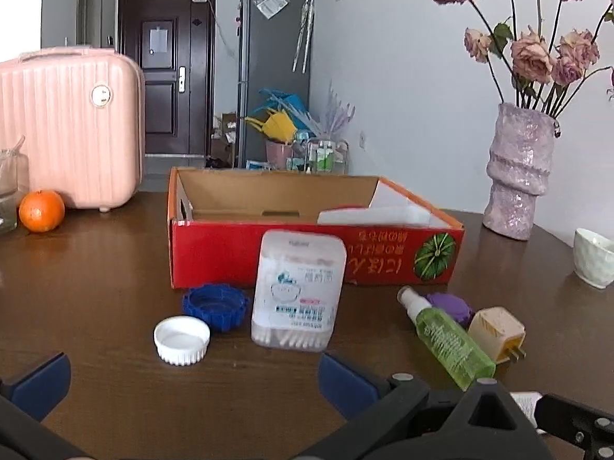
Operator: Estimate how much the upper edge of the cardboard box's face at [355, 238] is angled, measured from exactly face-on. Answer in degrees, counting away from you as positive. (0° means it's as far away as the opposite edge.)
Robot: -30
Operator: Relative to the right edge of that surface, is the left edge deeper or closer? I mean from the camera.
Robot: closer
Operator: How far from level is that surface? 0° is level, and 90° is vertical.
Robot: 86 degrees
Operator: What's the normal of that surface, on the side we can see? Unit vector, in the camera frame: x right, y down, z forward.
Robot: x=0.29, y=0.43, z=-0.85
